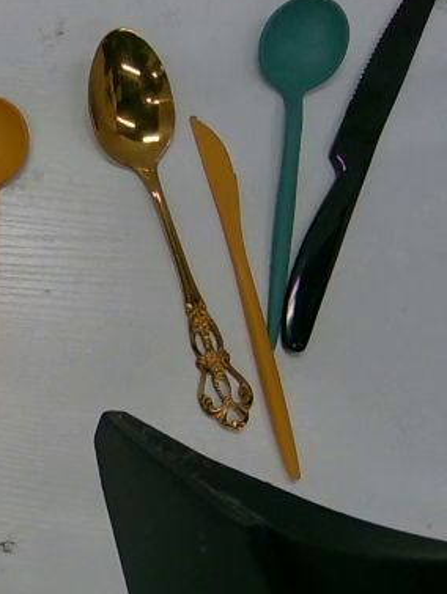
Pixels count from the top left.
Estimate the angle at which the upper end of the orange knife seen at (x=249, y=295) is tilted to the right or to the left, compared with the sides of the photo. to the left by 14 degrees
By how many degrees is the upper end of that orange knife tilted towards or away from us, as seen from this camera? away from us by 9 degrees
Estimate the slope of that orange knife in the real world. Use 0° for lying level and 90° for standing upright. 1 degree
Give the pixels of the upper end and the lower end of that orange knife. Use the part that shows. (x=204, y=114) and (x=294, y=480)
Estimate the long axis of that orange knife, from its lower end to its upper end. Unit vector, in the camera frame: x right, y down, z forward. [-0.22, -0.96, 0.16]
